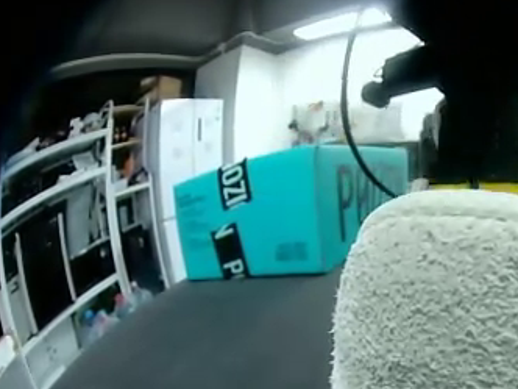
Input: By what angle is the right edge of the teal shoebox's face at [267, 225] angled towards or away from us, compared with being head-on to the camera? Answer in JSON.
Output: {"direction": "towards", "degrees": 37}
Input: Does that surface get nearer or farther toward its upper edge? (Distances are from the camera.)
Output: nearer
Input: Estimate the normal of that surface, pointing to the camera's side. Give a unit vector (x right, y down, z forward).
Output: (-0.62, 0.13, -0.78)
